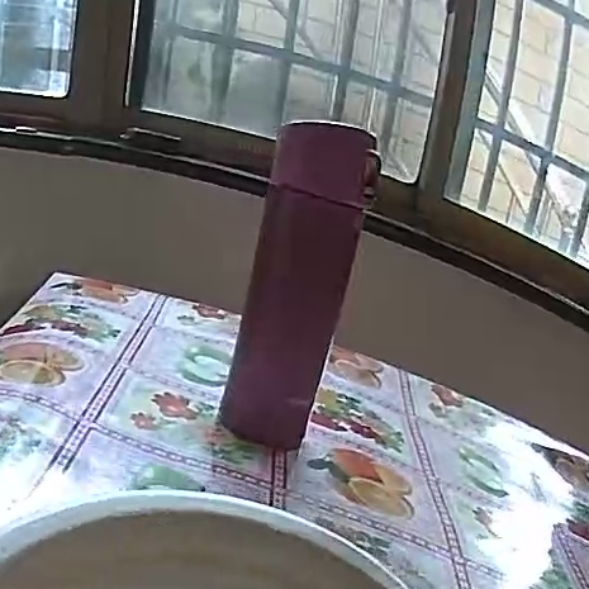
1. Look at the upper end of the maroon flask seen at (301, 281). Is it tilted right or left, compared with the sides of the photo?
right
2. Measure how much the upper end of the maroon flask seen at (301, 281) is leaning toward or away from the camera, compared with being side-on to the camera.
toward the camera by 12°
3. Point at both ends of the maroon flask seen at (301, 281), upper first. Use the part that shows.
(332, 118) and (259, 444)
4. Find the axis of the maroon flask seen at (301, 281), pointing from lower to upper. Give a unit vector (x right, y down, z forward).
[0.26, -0.94, -0.22]
